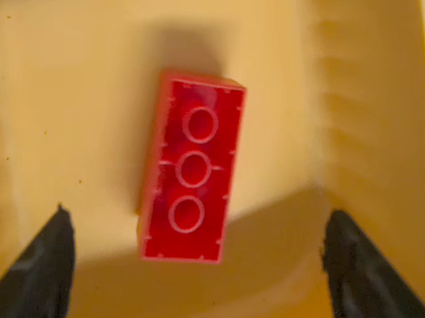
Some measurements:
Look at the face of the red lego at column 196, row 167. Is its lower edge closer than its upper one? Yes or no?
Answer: No
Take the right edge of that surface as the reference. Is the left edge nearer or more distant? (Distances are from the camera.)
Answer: Nearer
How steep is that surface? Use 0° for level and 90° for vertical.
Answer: 2 degrees
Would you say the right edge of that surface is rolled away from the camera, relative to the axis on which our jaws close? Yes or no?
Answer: Yes
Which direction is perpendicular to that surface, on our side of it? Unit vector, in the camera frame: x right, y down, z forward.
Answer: (0.26, 0.32, -0.91)
